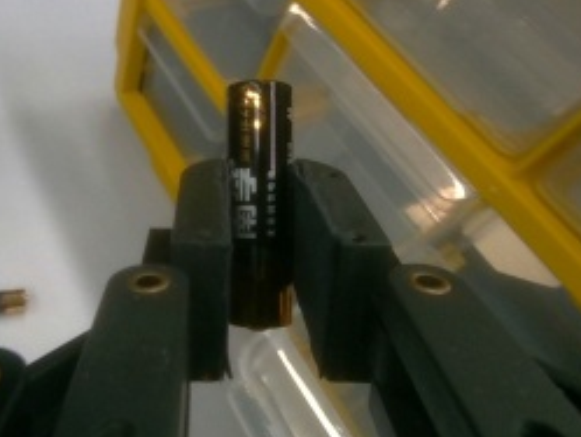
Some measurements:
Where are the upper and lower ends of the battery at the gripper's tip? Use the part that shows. column 256, row 80 and column 266, row 328
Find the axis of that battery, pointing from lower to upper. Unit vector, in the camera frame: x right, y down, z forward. [-0.04, -1.00, -0.04]
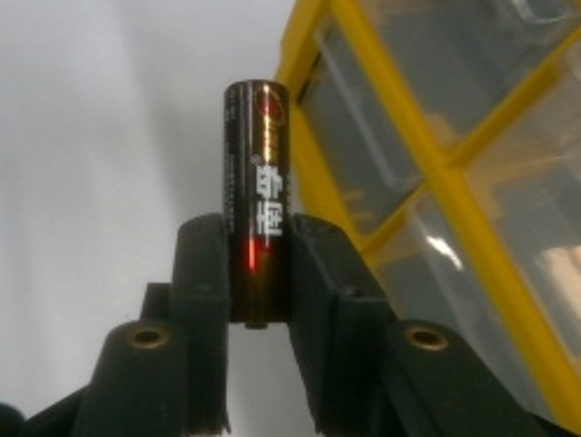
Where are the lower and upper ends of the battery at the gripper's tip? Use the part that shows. column 259, row 326 and column 259, row 80
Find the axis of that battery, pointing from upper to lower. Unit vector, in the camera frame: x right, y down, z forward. [0.01, 0.98, -0.18]
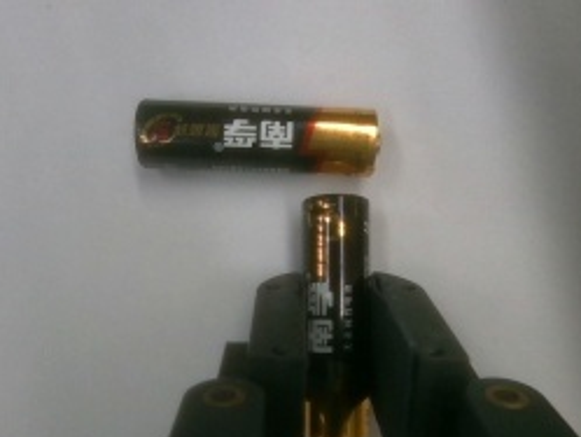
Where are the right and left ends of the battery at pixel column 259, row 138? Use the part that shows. column 379, row 145 and column 135, row 132
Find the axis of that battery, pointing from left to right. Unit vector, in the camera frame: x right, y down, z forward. [1.00, 0.05, -0.01]
